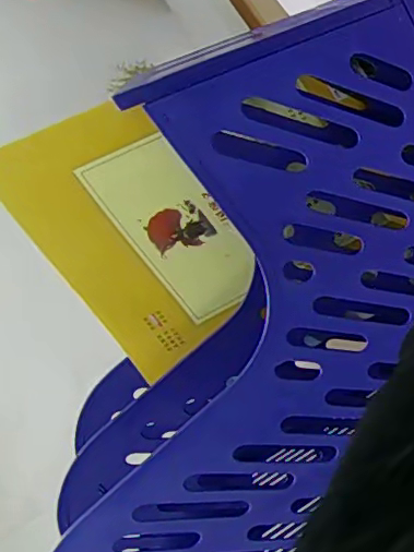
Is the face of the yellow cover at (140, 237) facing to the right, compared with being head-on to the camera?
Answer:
no
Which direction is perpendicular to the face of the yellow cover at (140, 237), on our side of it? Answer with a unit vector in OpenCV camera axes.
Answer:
x=-0.26, y=0.12, z=-0.96
